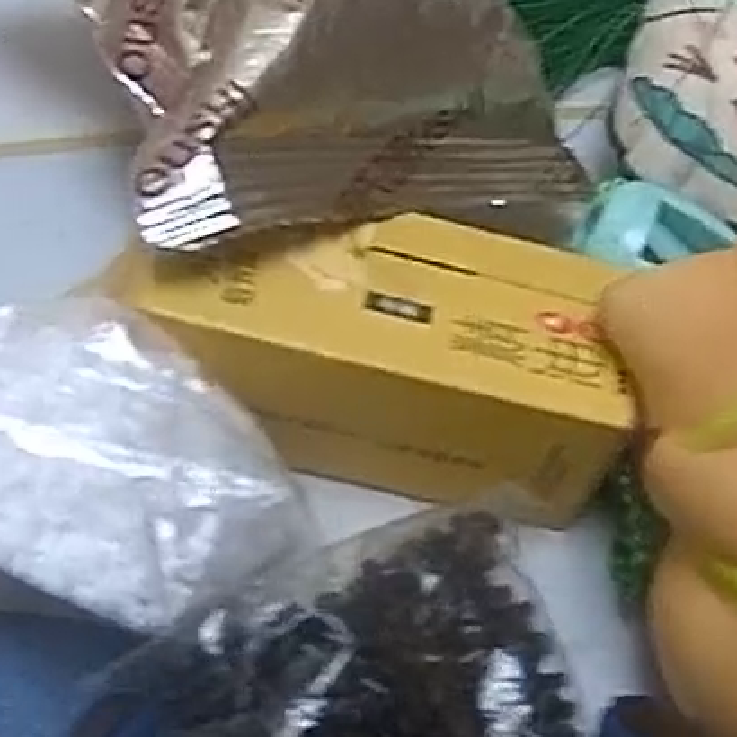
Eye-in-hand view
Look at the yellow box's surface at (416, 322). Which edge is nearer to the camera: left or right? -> Left.
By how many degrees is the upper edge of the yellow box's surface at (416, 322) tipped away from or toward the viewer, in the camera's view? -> 37° away.
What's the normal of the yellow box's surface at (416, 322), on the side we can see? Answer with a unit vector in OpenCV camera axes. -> x=0.21, y=-0.56, z=-0.80
